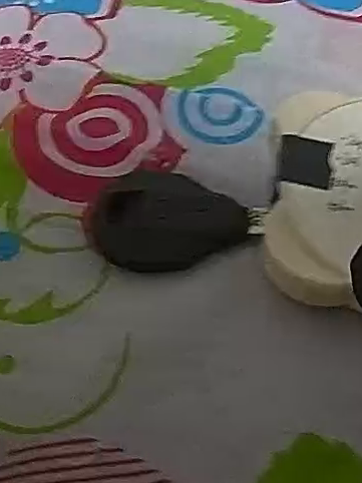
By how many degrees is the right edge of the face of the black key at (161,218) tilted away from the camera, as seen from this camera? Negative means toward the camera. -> -3
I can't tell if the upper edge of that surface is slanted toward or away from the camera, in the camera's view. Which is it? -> away
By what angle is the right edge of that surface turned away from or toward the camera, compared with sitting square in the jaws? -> 1 degree away
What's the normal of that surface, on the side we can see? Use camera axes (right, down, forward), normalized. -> x=-0.02, y=-0.58, z=-0.82
